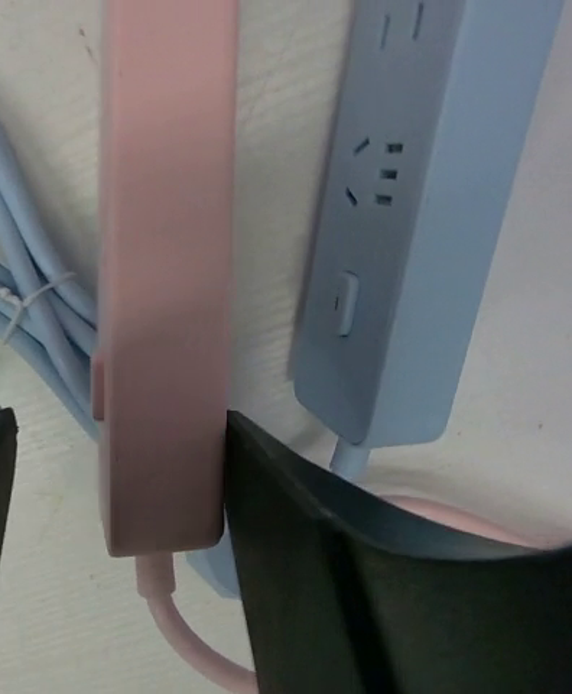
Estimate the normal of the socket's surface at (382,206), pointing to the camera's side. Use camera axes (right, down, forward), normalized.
(-0.84, -0.02, -0.54)
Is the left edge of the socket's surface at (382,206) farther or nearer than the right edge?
Farther
